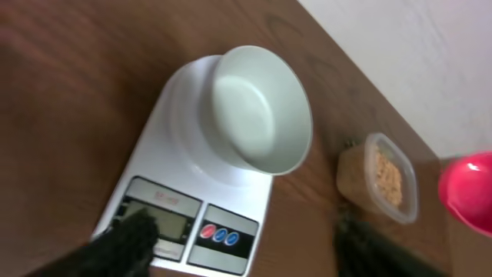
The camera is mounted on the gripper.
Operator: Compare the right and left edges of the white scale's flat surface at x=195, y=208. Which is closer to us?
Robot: Left.
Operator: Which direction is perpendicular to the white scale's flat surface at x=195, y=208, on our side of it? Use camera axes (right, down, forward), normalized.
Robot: (0.59, -0.09, -0.80)
